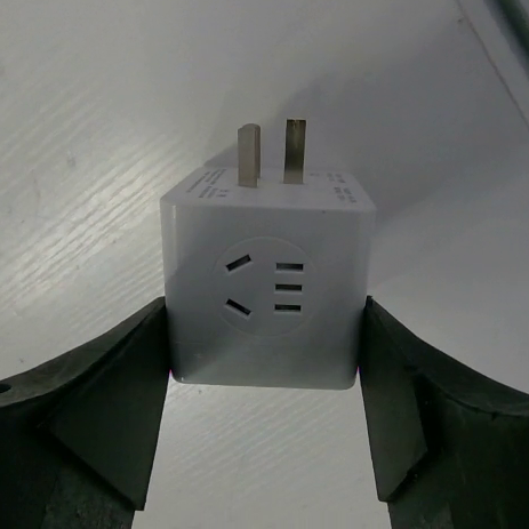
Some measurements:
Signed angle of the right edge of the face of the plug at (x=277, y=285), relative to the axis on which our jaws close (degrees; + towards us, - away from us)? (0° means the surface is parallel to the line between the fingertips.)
-1
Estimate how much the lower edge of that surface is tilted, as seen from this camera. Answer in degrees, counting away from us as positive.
22
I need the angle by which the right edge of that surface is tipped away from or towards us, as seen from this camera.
1° towards
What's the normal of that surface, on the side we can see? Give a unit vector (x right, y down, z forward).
x=-0.04, y=0.33, z=-0.94
